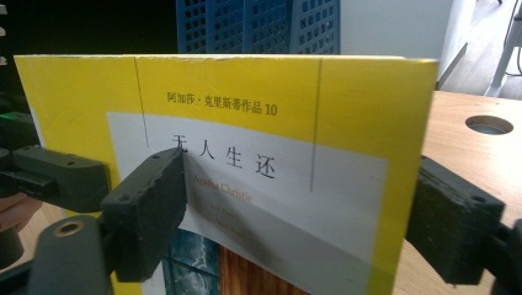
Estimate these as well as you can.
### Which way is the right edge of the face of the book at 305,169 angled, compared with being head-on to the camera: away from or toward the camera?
Toward

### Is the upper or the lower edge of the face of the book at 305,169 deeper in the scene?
Lower

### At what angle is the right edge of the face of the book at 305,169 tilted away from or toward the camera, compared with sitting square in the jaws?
28° toward

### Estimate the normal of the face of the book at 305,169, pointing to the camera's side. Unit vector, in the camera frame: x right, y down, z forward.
(-0.46, 0.26, -0.85)

